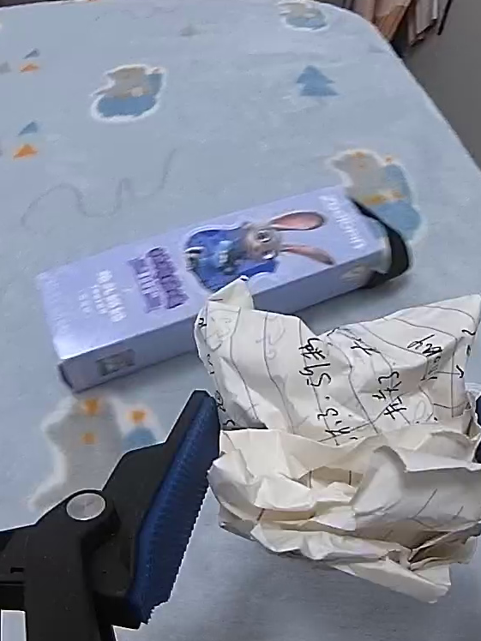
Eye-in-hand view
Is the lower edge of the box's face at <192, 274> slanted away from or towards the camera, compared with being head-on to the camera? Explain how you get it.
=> Normal (right, down, forward): (0.08, -0.47, -0.88)
Result: towards the camera
